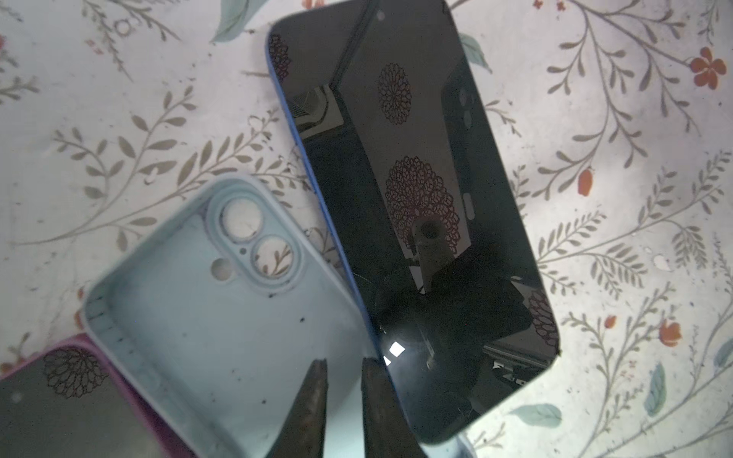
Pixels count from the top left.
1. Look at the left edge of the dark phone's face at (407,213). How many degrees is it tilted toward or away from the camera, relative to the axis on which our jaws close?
Away from the camera by 2°.
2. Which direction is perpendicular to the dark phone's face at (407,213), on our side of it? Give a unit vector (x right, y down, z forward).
[0.06, 0.01, -1.00]
